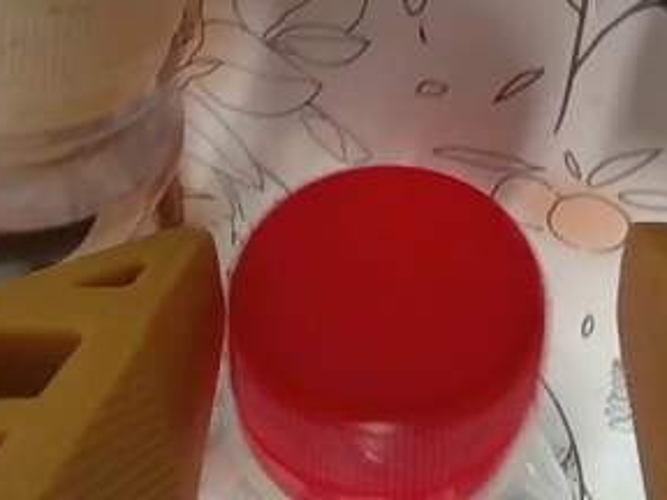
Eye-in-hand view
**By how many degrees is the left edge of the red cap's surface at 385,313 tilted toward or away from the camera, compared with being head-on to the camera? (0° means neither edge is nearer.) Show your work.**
Normal (right, down, forward): [-0.13, -0.45, -0.89]
Result: 5° away from the camera.

